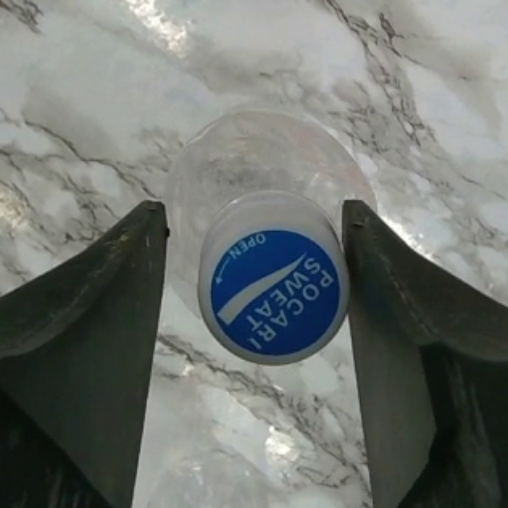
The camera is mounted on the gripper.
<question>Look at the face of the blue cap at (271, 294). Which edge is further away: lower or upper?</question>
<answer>The lower edge</answer>
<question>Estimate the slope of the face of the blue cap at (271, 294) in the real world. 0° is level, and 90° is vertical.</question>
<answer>2 degrees</answer>
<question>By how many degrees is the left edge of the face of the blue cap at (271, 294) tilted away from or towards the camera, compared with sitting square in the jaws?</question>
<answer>3 degrees towards the camera</answer>
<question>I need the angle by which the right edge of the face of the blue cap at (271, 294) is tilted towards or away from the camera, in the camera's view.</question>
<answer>2 degrees away from the camera</answer>
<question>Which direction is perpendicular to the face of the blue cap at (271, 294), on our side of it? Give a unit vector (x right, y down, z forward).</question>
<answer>x=0.01, y=0.26, z=-0.96</answer>
